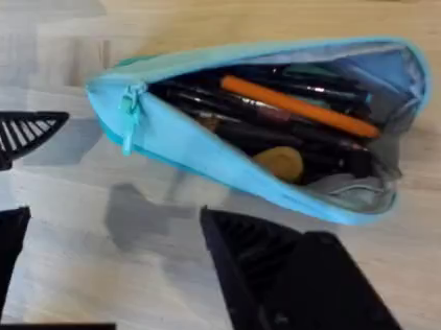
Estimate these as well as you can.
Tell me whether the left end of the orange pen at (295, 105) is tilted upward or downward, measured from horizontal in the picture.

Up

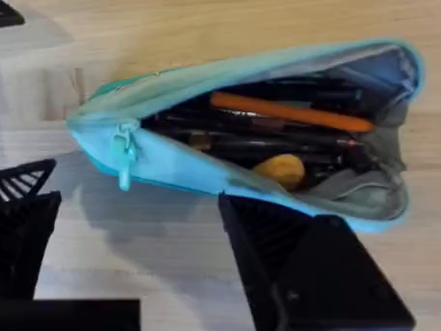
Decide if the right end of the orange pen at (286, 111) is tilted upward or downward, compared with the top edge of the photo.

Down

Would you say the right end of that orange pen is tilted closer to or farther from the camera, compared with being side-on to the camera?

Farther

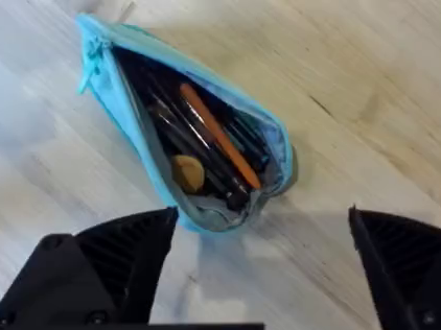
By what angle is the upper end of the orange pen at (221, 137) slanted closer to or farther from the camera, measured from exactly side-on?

8 deg farther

